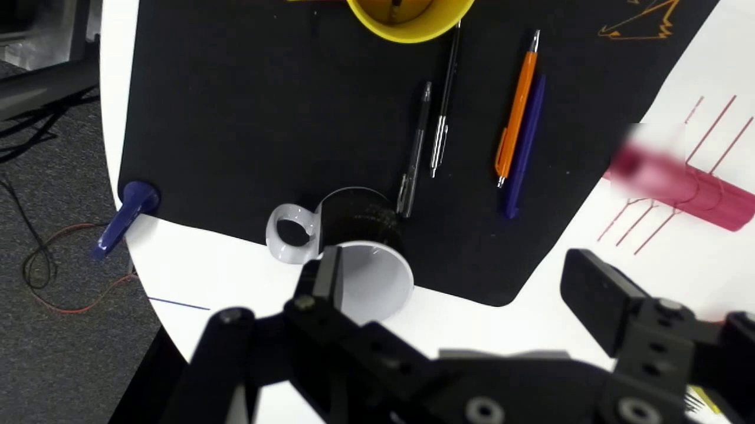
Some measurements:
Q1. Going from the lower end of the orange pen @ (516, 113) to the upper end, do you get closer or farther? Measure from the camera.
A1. Closer.

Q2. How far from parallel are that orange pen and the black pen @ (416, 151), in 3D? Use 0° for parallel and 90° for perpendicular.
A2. 3 deg.

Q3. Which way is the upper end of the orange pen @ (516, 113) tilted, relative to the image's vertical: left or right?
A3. Right.

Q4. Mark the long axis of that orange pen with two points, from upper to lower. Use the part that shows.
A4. (538, 30) and (496, 187)

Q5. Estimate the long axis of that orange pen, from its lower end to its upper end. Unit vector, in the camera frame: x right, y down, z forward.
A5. [0.12, -0.90, -0.43]

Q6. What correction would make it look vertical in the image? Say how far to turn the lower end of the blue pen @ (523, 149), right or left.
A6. Turn it right by 14 deg.

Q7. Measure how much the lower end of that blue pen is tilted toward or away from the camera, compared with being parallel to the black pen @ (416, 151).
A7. Toward by 1 deg.

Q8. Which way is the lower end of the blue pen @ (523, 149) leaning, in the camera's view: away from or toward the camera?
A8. Away.

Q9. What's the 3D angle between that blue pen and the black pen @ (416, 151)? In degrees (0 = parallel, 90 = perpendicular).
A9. 4 deg.

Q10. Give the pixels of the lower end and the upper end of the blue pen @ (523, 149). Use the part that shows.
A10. (506, 218) and (542, 74)

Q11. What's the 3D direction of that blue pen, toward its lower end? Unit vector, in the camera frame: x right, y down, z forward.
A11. [-0.09, 0.90, 0.43]

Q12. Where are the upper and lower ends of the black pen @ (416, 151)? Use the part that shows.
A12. (430, 81) and (402, 217)

